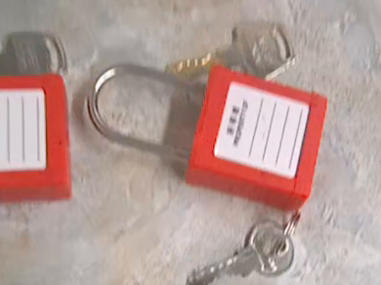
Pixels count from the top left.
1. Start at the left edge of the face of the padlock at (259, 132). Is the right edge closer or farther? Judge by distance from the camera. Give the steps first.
Normal (right, down, forward): x=0.07, y=-0.32, z=-0.94
Result: farther
